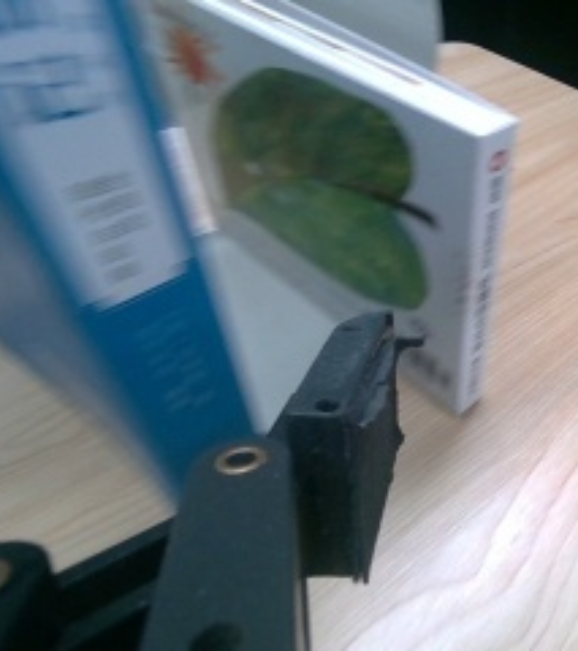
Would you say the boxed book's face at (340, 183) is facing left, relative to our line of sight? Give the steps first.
Normal (right, down, forward): (-0.78, 0.52, -0.35)
Result: Yes
